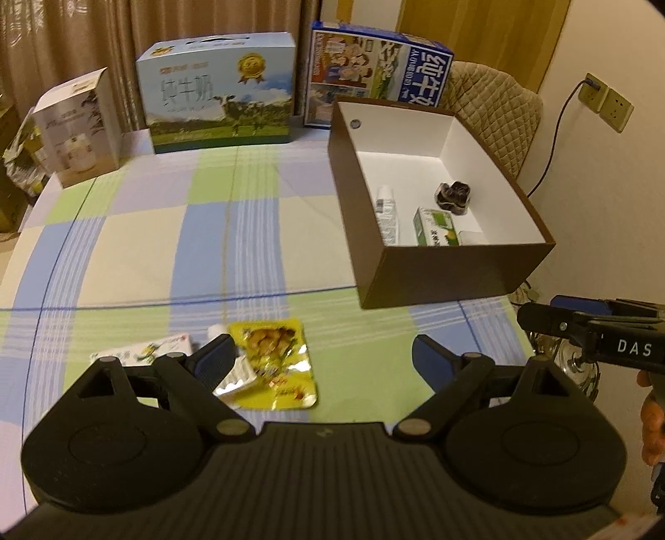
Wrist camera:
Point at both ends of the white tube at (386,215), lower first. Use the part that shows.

(390,246) and (382,185)

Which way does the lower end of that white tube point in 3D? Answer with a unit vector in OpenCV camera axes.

x=0.03, y=0.93, z=-0.37

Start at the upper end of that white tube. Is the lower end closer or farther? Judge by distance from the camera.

Closer

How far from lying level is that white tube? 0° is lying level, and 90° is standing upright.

13 degrees

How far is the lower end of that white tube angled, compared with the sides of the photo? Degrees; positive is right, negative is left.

8

